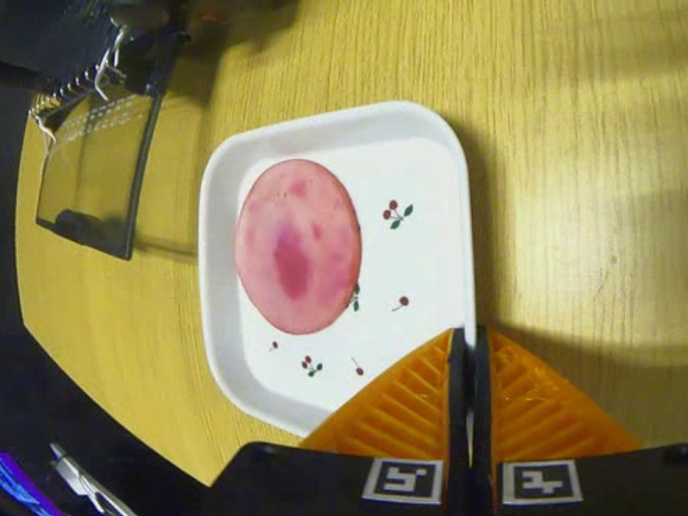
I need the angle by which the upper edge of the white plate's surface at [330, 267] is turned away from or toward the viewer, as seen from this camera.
Toward by 7 degrees
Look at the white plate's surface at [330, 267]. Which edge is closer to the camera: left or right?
Right
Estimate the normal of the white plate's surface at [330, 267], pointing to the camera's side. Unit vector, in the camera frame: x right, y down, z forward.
(-0.60, 0.08, -0.80)
